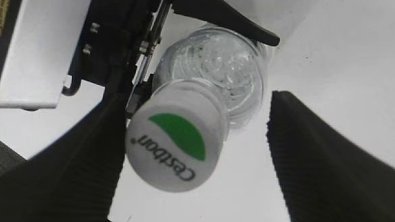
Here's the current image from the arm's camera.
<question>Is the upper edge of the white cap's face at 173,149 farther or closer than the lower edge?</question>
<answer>Closer.</answer>
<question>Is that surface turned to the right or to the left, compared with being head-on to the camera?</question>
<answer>To the left.</answer>
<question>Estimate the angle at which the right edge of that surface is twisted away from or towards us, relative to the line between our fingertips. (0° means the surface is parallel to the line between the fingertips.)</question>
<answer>13 degrees towards us.</answer>
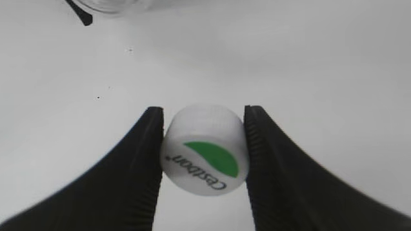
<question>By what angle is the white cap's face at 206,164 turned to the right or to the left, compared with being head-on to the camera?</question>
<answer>9 degrees to the left.</answer>
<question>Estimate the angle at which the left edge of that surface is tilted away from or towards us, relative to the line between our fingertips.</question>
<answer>8 degrees away from us.</answer>
